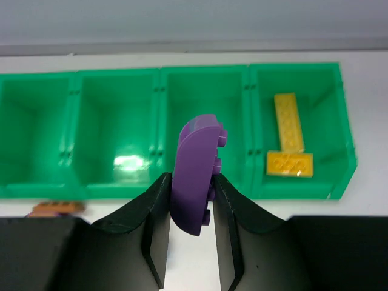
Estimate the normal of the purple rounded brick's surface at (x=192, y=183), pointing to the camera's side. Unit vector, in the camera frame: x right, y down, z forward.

[-0.07, 0.22, -0.97]

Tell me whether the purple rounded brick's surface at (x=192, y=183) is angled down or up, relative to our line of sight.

Down.

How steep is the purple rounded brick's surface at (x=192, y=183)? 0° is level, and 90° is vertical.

28°.

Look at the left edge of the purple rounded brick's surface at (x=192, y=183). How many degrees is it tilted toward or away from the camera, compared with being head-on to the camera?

Away by 5°.

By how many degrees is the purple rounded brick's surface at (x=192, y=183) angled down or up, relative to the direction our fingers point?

Up by 36°.

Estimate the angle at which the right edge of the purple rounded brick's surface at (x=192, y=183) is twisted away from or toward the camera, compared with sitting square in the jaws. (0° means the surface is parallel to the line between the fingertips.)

Toward by 3°.

